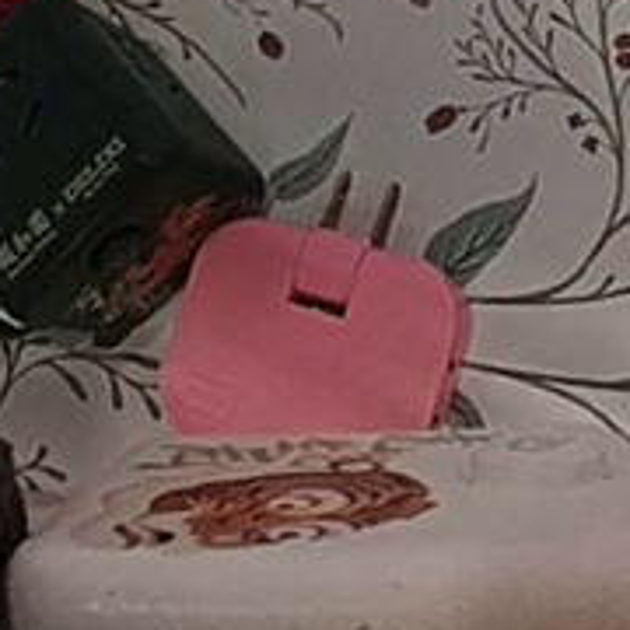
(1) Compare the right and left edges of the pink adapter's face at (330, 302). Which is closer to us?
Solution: right
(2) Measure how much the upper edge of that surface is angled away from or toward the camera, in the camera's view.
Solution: 6 deg away
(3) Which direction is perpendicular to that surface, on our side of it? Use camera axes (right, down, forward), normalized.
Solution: (-0.30, -0.08, -0.95)
